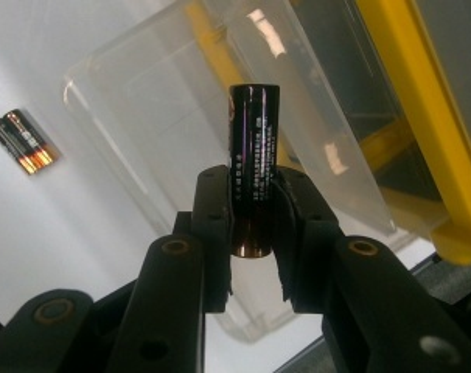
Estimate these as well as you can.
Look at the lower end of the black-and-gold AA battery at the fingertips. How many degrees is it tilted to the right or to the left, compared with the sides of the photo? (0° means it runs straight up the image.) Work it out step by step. Ends: lower <253, 257>; upper <252, 84>
Result: 0°
